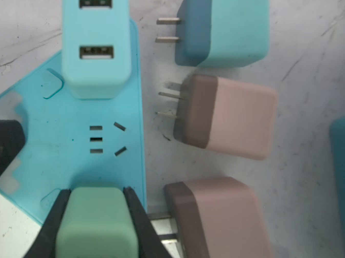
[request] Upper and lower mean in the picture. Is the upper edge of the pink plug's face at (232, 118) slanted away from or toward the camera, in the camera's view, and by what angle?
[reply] 0 degrees
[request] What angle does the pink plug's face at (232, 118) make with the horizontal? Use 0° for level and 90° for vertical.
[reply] 3 degrees
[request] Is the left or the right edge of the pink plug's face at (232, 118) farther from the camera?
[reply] the right edge
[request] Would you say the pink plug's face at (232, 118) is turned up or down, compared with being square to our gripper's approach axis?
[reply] up
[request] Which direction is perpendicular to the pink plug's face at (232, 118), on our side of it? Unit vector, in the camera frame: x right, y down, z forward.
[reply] [0.26, 0.06, -0.96]
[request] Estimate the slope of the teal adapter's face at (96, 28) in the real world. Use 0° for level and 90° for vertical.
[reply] 10 degrees
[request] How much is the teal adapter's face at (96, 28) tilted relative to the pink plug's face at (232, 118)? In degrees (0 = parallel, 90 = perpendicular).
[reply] 7 degrees
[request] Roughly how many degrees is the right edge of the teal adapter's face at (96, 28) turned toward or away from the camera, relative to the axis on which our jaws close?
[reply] toward the camera by 2 degrees
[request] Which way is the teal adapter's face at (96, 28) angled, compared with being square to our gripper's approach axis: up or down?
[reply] up
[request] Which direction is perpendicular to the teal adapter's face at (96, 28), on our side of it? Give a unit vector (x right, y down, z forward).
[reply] [0.38, 0.03, -0.93]
